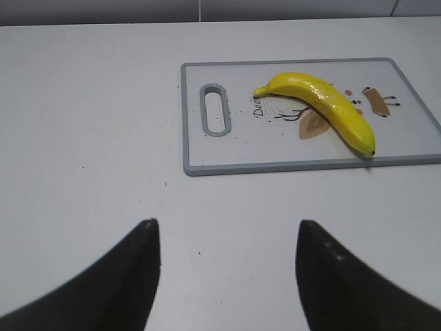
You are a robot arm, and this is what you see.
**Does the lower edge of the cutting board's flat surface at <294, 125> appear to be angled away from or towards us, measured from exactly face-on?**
Towards.

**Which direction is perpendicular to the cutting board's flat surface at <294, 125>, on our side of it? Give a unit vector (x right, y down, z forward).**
[0.04, -0.62, -0.78]

